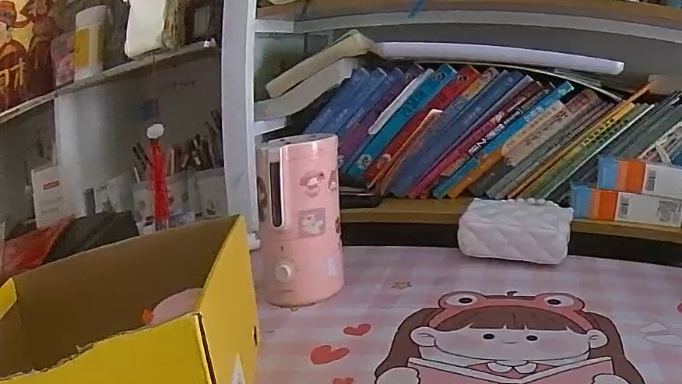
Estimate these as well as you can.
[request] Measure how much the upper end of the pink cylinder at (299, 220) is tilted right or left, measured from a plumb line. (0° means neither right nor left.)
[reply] right by 1 degree
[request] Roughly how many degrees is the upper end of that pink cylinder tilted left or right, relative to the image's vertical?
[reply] left by 2 degrees
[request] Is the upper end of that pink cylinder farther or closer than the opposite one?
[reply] closer
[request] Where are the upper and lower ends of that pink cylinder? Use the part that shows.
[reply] (298, 135) and (304, 305)
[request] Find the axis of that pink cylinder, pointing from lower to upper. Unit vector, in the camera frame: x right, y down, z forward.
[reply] x=-0.04, y=-0.98, z=-0.19
